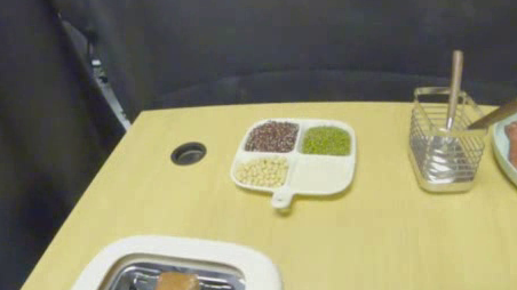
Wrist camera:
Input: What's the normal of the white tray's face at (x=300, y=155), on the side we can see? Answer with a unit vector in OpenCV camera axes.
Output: [-0.16, -0.78, -0.60]
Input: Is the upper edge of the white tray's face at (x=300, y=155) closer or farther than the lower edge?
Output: farther
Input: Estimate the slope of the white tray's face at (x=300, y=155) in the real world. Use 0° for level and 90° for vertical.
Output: 0 degrees
